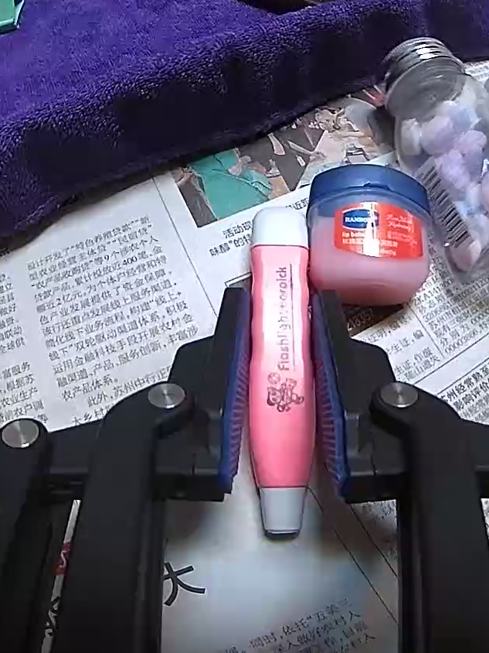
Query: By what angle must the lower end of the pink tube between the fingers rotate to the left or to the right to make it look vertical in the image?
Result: Turn it 1 degree left.
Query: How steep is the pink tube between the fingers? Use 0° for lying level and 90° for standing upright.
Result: 4 degrees.
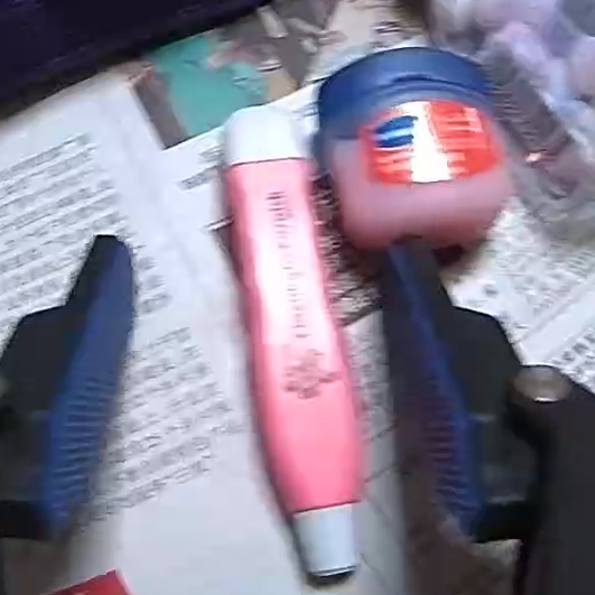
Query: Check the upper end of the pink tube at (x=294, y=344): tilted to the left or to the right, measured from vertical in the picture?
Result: Left.
